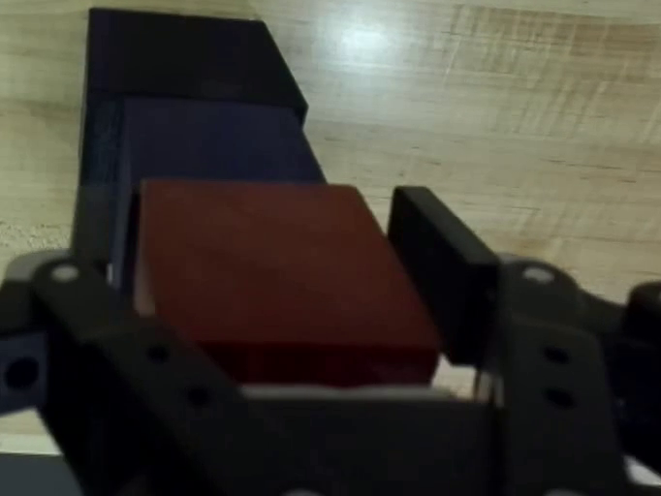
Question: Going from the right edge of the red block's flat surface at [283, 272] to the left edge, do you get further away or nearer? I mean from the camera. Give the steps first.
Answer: Normal (right, down, forward): x=0.20, y=-0.77, z=-0.61
Result: nearer

